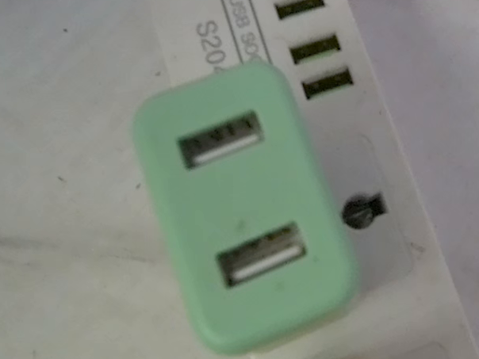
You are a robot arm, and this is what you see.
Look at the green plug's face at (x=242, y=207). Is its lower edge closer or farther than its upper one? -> closer
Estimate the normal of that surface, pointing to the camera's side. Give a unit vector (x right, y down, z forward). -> (-0.14, -0.26, -0.95)
